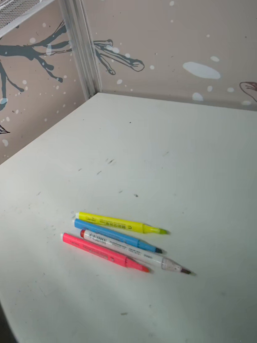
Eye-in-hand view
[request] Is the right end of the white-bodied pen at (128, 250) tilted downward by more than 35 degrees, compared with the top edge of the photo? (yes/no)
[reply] no
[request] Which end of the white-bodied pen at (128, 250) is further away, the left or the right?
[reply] the left end
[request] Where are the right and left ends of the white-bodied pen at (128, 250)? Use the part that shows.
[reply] (191, 272) and (80, 232)
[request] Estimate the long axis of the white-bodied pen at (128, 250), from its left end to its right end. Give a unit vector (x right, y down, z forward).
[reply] x=0.97, y=0.12, z=-0.21
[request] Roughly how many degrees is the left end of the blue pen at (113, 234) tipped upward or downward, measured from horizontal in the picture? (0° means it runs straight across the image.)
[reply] upward by 19 degrees
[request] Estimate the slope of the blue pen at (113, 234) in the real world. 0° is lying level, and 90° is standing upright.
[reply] 1 degree
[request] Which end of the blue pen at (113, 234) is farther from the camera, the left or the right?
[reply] the left end
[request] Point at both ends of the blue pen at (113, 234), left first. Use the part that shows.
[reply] (74, 221) and (162, 252)
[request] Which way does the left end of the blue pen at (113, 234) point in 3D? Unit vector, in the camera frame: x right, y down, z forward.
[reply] x=-0.96, y=-0.13, z=0.25
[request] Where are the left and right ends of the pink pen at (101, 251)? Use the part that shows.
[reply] (61, 236) and (149, 271)
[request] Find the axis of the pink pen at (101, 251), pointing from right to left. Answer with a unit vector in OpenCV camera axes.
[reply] x=-0.97, y=-0.11, z=0.23
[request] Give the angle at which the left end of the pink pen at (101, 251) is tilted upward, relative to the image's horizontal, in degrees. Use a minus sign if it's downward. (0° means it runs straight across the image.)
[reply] 22
